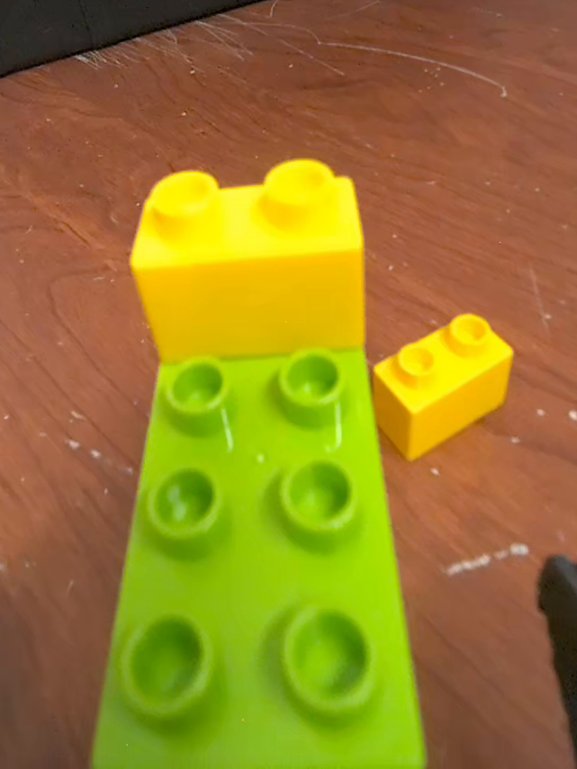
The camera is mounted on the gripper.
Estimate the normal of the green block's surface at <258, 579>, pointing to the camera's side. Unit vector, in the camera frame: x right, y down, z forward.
(-0.09, -0.65, -0.76)
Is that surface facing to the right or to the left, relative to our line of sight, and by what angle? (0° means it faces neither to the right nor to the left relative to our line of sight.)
Left by 8 deg
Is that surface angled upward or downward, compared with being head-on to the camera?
Up
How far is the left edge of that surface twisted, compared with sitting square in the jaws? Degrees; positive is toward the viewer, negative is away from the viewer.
-7
